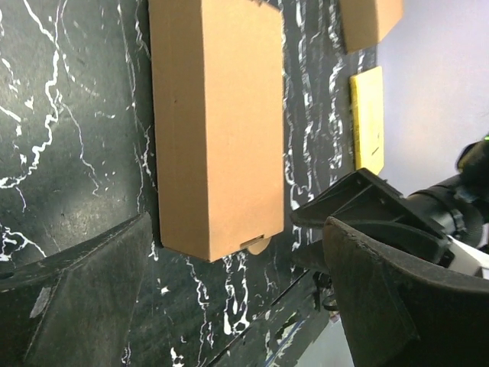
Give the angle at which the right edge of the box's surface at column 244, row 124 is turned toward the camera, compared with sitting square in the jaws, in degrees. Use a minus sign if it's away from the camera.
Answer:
-51
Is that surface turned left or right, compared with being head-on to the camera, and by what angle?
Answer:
right by 52°
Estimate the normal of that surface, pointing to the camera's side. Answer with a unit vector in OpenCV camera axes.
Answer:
(0.78, 0.07, -0.62)
